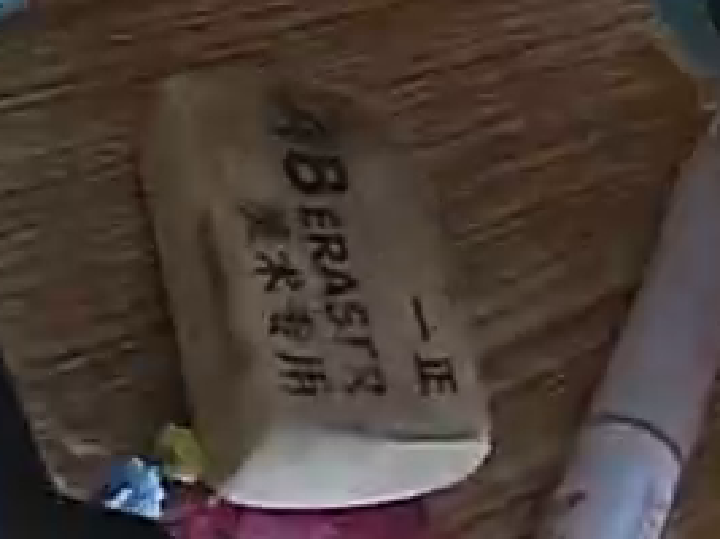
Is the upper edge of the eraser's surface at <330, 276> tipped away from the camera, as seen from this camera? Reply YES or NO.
YES
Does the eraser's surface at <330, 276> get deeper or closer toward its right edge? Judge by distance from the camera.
Deeper.
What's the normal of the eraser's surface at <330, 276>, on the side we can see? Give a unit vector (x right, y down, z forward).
x=0.43, y=-0.55, z=-0.72
